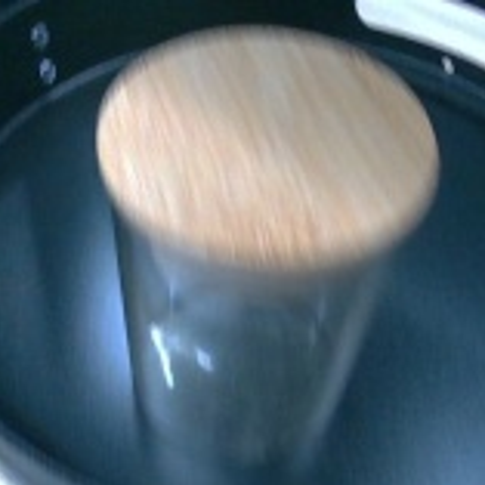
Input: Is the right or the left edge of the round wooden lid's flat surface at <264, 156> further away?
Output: Right
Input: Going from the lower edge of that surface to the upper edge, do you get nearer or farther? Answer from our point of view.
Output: Farther
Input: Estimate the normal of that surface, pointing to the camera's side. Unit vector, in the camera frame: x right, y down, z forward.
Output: (0.07, -0.67, -0.74)
